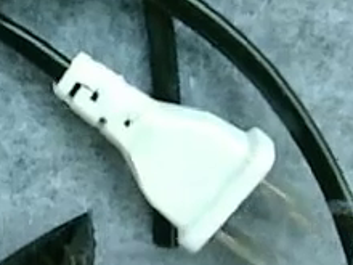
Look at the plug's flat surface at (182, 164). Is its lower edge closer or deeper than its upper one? Deeper.
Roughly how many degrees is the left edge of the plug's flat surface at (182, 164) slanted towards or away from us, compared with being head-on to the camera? 7° away from us.
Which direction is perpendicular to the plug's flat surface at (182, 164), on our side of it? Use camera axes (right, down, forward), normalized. [-0.12, 0.21, -0.97]
